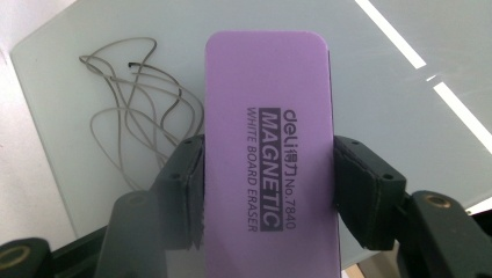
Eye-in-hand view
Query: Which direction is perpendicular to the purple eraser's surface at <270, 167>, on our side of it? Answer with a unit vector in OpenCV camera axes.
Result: [0.01, -0.13, -0.99]
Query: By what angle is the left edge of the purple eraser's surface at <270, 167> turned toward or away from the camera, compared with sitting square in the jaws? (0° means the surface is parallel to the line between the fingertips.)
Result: 0 deg
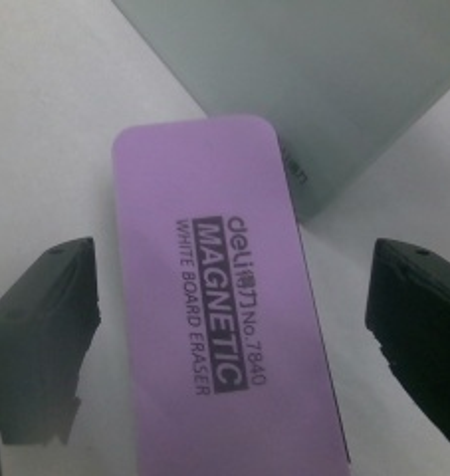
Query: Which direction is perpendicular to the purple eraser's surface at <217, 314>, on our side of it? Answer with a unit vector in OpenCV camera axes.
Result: [0.08, -0.32, -0.95]
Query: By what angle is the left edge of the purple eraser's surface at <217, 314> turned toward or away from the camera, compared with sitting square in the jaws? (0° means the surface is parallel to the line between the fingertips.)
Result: 0 deg
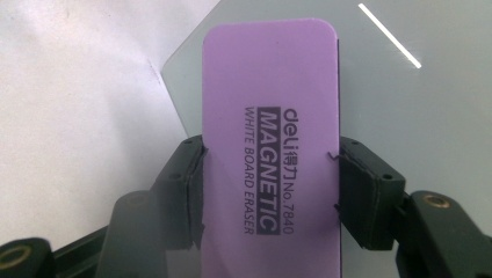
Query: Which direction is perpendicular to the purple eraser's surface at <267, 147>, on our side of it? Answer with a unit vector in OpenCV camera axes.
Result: [-0.11, -0.07, -0.99]
